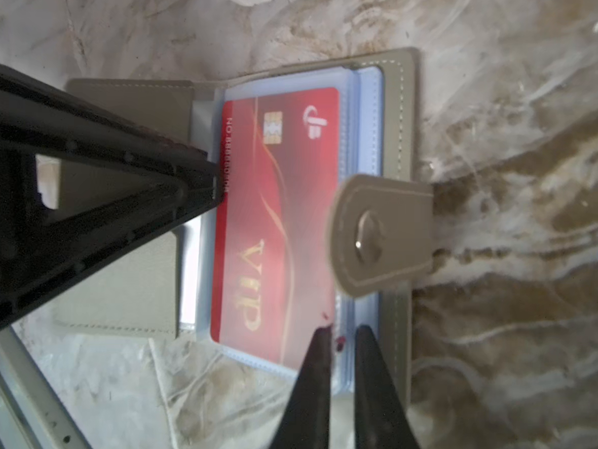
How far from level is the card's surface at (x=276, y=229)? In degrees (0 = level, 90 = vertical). 3°.
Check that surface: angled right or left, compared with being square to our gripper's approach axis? Left.
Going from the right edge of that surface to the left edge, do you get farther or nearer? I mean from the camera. Farther.
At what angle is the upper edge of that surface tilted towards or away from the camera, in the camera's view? Towards by 7°.
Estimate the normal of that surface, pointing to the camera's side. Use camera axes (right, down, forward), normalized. x=-0.61, y=0.09, z=-0.79
